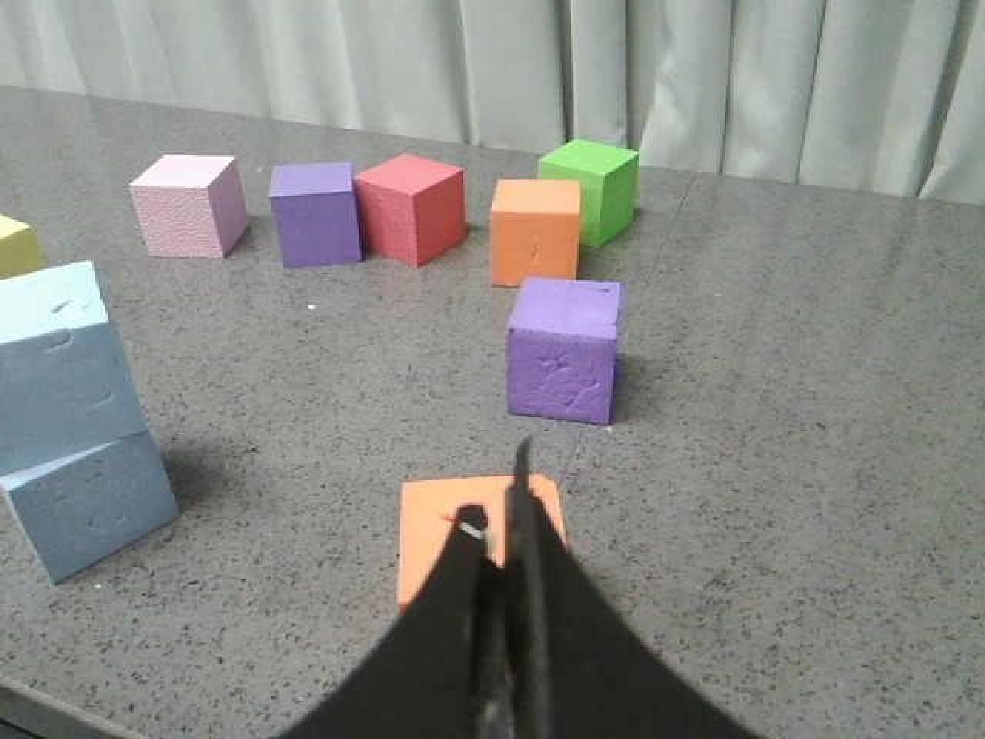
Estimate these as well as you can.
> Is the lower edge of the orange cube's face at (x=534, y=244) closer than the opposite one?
No
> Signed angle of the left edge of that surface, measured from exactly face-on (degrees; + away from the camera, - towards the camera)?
4
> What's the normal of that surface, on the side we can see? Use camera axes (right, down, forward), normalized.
x=-0.11, y=0.60, z=-0.79
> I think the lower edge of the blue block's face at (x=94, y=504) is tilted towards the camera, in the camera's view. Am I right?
No
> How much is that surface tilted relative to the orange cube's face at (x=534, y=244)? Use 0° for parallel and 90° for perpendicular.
49°
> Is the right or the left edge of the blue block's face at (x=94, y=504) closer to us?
Left
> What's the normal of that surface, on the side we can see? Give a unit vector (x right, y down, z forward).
x=0.68, y=0.42, z=-0.60
